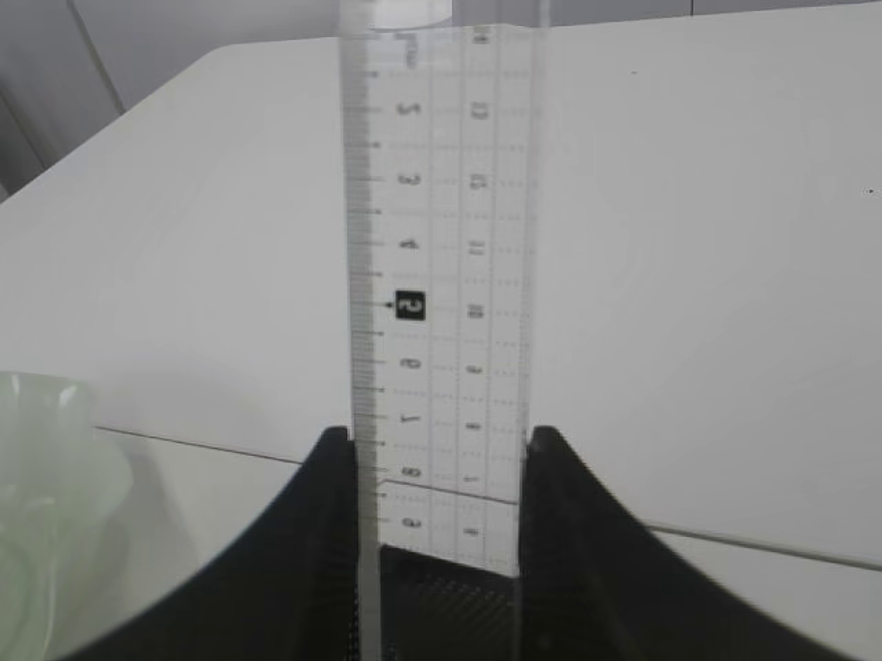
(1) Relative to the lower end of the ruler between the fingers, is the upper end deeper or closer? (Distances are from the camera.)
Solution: closer
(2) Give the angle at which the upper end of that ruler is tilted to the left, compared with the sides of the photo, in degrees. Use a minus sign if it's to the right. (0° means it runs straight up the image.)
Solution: 0
